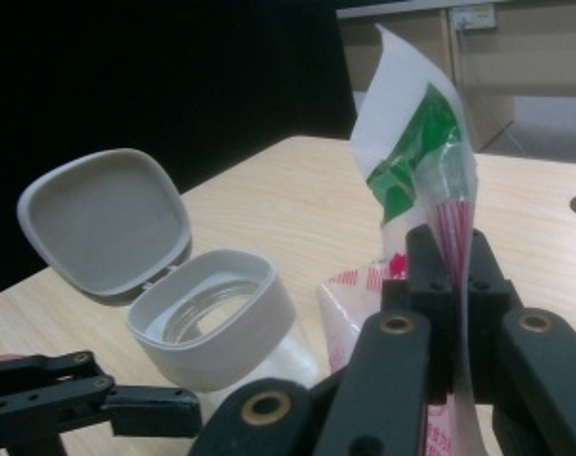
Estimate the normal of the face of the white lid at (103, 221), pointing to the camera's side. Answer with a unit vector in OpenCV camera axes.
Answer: [0.73, 0.16, -0.67]
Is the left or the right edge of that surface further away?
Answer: Right.
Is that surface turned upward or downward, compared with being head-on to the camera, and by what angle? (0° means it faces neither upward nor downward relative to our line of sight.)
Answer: 9° down.
